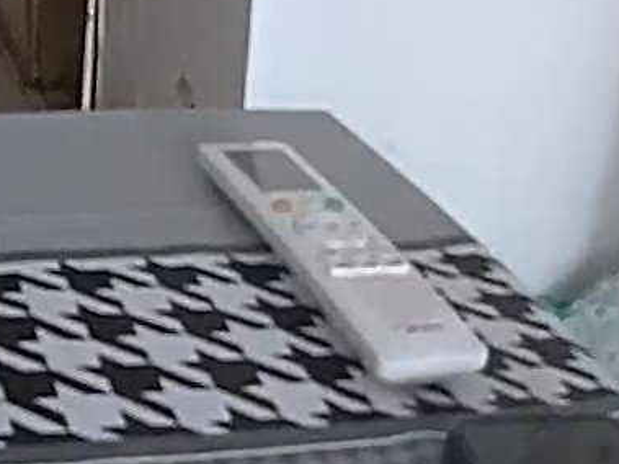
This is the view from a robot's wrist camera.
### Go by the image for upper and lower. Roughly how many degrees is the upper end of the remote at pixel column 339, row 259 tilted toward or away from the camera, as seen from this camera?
away from the camera by 51 degrees

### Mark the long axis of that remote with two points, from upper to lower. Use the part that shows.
column 214, row 130 and column 457, row 395

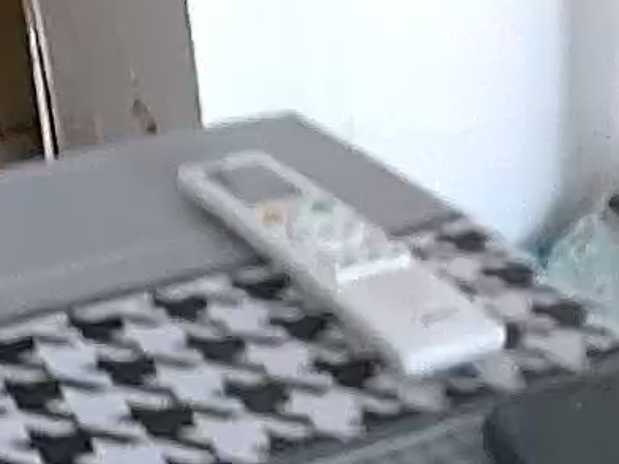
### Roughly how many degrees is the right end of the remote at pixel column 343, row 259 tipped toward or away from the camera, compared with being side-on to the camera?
toward the camera by 50 degrees

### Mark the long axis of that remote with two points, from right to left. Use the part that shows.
column 484, row 377 and column 193, row 151

